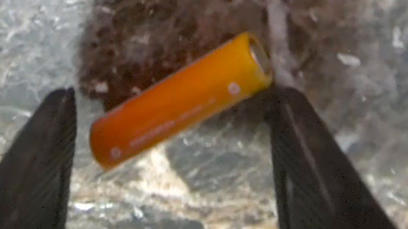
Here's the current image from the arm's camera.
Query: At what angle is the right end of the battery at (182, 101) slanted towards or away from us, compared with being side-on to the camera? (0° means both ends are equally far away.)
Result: 27° towards
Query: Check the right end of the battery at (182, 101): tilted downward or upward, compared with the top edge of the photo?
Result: up
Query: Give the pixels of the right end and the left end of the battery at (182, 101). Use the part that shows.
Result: (265, 53) and (92, 152)
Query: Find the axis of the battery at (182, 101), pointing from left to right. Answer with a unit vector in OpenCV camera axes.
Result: x=0.83, y=-0.39, z=-0.41
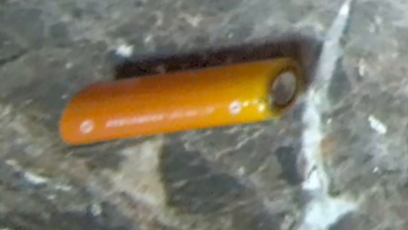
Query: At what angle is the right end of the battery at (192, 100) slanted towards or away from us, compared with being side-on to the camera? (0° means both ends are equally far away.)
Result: 44° towards
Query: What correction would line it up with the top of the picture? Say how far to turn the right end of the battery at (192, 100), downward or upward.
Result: turn it 7° down
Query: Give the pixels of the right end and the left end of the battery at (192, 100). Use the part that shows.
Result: (301, 86) and (61, 118)
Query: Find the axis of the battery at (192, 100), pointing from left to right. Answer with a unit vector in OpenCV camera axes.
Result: x=0.73, y=0.04, z=-0.68
